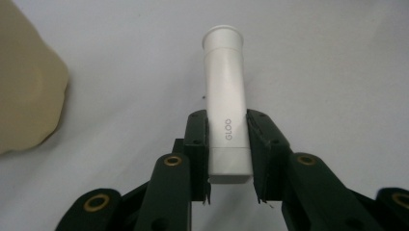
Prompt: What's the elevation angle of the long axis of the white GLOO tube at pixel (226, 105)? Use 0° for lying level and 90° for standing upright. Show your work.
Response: Ends: upper (220, 26); lower (231, 183)
Axis, lower to upper (right, down, forward): (-0.03, -0.94, 0.35)
Up: (-0.06, -0.51, -0.85)
Result: 11°

